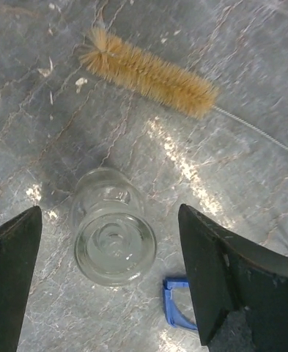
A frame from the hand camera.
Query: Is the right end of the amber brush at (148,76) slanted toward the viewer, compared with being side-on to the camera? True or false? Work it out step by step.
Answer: Ends: right (212,105); left (83,46)
Axis, left to right (right, down, forward): x=0.89, y=0.33, z=0.33
Result: false
